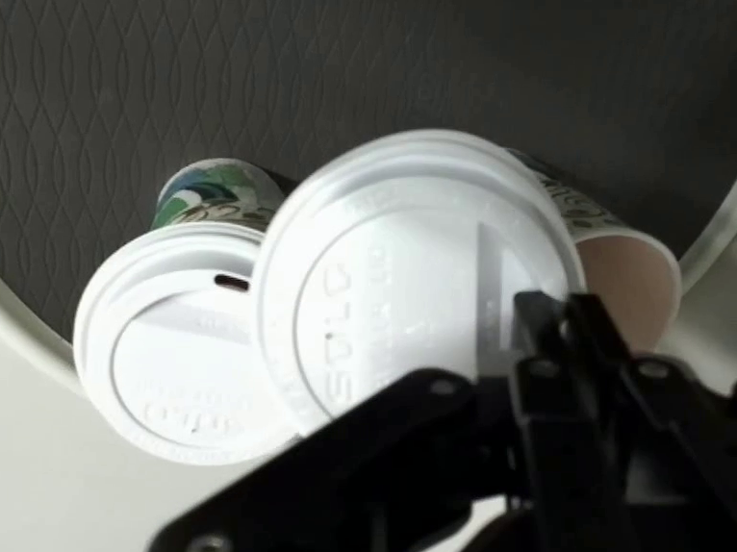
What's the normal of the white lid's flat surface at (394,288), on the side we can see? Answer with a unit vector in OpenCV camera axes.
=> x=-0.10, y=0.29, z=-0.95
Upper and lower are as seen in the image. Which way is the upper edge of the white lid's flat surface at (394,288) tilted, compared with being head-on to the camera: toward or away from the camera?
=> toward the camera
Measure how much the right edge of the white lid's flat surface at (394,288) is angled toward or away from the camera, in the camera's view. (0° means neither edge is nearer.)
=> toward the camera by 4°
